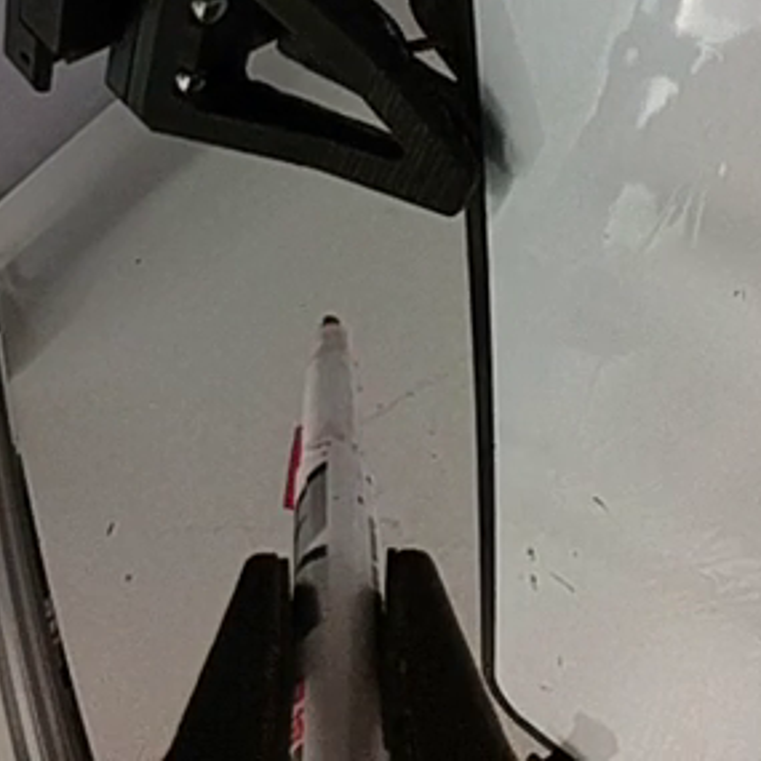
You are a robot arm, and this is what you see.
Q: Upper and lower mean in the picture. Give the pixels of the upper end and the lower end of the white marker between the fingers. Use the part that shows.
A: (x=332, y=319) and (x=341, y=760)
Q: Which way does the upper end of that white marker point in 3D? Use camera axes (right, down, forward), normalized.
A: x=-0.06, y=-0.59, z=0.81
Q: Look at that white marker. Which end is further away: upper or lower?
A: Upper
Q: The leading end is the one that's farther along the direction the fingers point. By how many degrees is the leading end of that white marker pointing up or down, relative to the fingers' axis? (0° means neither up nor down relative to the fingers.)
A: Down by 6 degrees
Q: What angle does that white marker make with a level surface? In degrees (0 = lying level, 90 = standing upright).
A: 24 degrees
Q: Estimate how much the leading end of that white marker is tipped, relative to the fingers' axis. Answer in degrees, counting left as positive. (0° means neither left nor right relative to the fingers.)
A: 1
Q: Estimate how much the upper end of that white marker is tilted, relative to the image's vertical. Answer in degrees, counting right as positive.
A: -1
